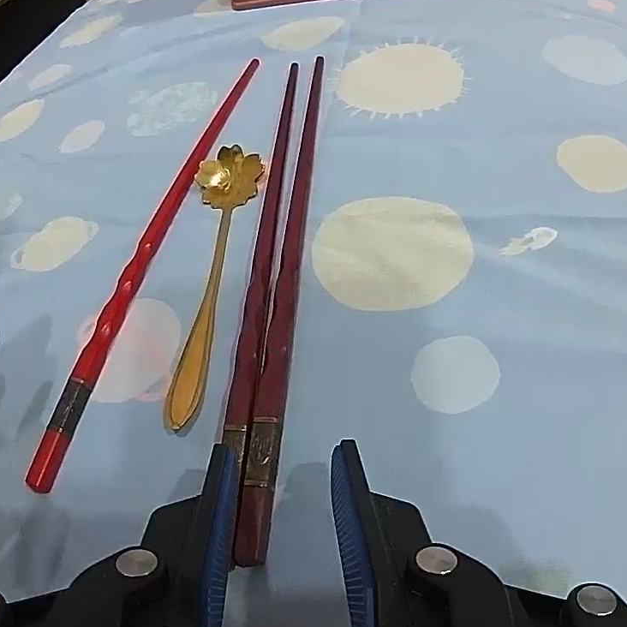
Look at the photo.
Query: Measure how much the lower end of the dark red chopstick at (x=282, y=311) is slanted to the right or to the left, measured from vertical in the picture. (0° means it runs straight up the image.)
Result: 8° left
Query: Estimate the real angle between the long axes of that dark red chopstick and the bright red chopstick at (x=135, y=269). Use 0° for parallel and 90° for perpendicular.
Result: 9°
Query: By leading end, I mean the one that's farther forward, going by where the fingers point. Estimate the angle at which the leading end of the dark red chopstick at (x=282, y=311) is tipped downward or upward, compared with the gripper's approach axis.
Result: 41° up
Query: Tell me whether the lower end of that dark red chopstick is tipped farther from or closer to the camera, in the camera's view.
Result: closer
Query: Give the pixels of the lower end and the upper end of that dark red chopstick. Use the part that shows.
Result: (x=246, y=566) and (x=320, y=56)
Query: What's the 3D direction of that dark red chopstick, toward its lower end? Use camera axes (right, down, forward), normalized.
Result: [-0.08, 0.81, -0.58]
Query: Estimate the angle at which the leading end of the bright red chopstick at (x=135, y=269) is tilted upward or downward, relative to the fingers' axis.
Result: 45° up
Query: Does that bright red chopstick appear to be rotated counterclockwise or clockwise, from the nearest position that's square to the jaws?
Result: CW
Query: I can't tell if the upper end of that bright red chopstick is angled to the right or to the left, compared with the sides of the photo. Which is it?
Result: right
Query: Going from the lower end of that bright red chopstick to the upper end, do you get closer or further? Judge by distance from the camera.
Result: further
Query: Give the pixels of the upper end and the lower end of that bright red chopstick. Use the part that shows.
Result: (x=257, y=58) and (x=35, y=491)
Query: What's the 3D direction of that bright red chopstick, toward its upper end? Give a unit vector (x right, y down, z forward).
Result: [0.23, -0.81, 0.53]
